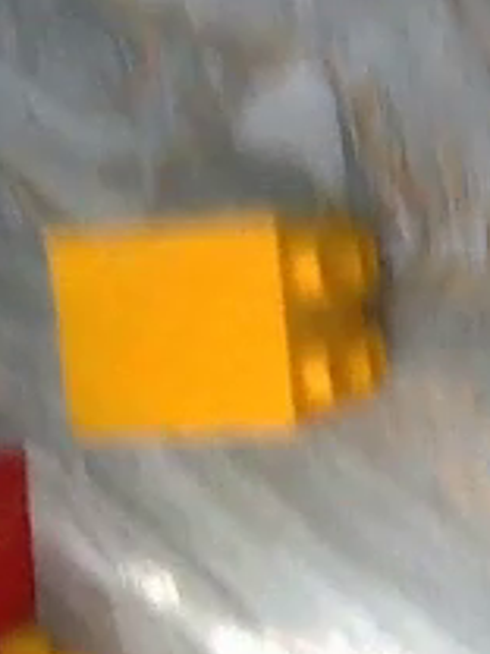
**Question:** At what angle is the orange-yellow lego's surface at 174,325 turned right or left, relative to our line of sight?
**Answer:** 30° left

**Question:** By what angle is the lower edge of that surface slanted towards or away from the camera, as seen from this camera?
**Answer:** 5° away

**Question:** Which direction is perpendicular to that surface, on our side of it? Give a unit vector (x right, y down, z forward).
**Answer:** [-0.45, 0.08, -0.89]

